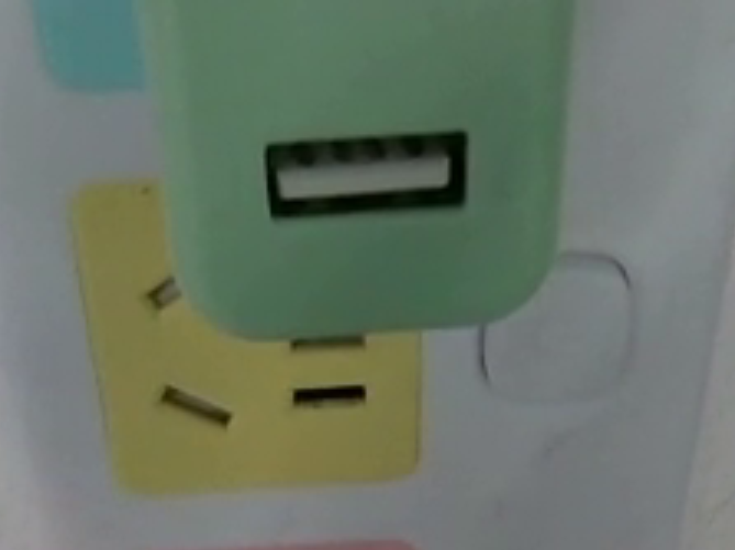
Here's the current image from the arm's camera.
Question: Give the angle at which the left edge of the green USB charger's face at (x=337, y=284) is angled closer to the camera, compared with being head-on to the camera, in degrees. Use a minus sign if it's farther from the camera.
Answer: 5

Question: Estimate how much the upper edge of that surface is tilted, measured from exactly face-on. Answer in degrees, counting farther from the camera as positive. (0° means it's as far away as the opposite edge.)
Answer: -27

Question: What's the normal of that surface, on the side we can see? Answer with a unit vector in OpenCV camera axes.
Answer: (0.10, 0.44, -0.89)

